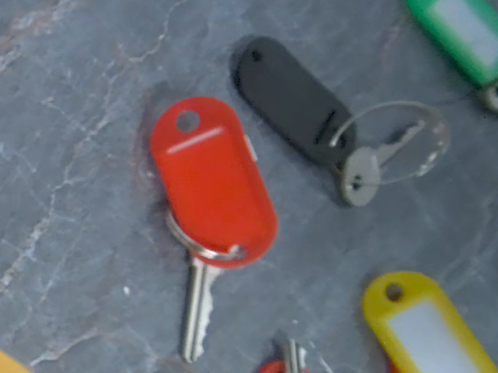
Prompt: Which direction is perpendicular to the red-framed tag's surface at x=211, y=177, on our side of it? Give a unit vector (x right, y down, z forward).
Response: x=0.21, y=-0.10, z=-0.97

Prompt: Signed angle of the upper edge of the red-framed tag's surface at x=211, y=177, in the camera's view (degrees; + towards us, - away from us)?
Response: -7

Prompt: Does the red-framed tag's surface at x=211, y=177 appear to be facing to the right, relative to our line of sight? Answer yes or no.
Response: Yes.

